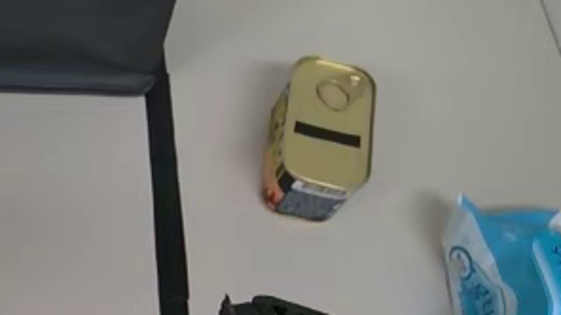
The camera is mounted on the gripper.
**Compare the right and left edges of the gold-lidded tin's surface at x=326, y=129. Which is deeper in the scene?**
The right edge.

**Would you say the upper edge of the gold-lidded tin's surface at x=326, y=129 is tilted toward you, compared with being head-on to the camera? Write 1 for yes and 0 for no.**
0

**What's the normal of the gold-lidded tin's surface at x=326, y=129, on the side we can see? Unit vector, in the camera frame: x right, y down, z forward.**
x=0.32, y=-0.54, z=-0.78

